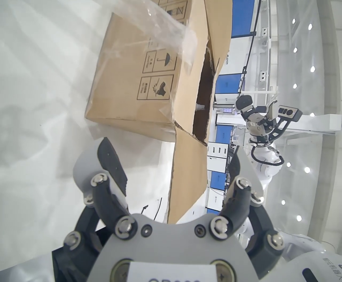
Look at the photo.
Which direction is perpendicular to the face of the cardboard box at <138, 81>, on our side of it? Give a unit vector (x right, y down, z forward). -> (-0.39, -0.11, -0.91)
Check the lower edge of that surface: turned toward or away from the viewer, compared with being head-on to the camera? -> toward
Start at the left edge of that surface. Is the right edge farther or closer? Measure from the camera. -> closer
